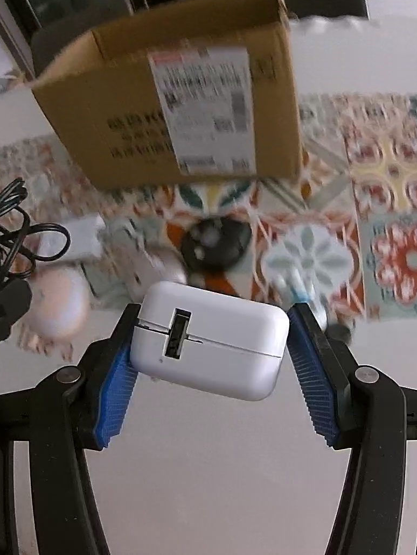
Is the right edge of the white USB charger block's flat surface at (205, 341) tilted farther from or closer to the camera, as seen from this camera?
closer

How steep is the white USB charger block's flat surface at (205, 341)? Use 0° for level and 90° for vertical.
17°

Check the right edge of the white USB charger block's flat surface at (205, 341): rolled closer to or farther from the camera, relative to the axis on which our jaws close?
closer

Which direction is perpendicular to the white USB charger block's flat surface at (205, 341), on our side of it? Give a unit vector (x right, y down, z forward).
[-0.16, -0.19, -0.97]

